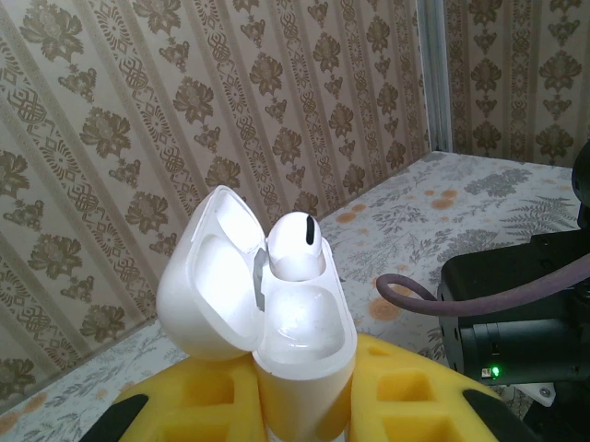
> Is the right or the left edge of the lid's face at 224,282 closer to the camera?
The left edge
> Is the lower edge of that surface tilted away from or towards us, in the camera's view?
Towards
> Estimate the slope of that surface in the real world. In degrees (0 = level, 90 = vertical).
68 deg
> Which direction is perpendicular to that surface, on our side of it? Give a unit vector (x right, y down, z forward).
[0.79, -0.57, -0.20]
